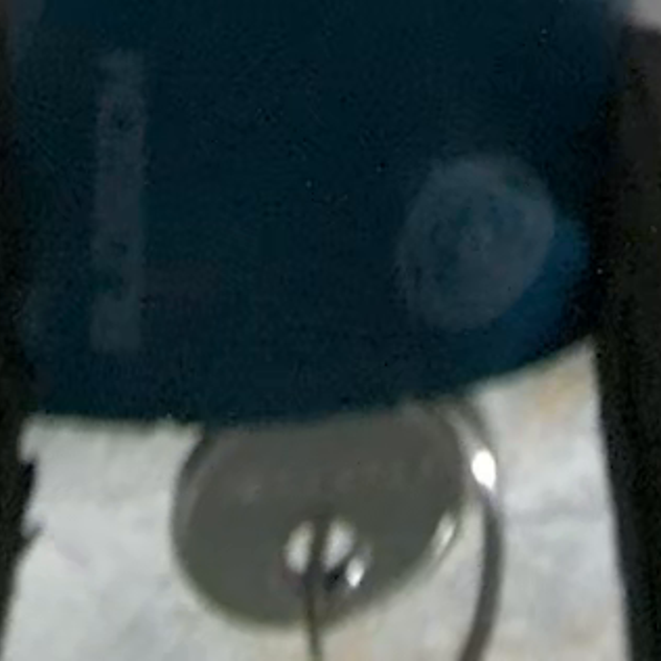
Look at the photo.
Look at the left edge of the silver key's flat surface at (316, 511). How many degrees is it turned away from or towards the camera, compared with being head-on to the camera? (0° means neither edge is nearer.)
Towards by 6°
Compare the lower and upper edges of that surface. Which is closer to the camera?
Upper
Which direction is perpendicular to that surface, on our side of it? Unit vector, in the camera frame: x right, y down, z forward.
x=0.07, y=0.72, z=-0.69
